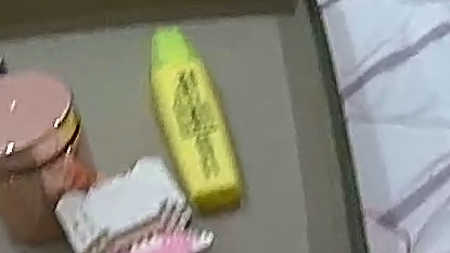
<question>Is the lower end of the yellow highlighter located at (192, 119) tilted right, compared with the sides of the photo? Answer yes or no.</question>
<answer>Yes.</answer>
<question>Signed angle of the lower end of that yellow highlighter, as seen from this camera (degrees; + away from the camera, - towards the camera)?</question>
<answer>-44</answer>
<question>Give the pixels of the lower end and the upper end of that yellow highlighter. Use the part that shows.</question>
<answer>(220, 211) and (163, 27)</answer>
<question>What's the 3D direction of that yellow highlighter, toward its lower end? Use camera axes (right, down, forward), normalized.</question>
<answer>(0.24, 0.70, -0.67)</answer>
